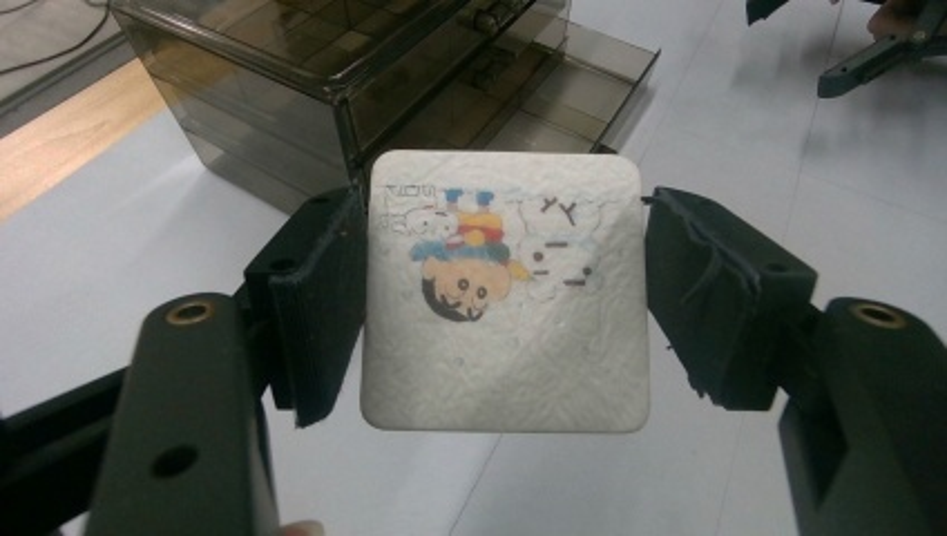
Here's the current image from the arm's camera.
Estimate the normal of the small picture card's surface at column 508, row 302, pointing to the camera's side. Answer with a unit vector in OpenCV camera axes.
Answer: x=0.04, y=-0.14, z=-0.99
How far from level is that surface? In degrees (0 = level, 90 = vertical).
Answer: 27 degrees
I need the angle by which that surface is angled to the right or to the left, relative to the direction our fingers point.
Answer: Right by 2 degrees
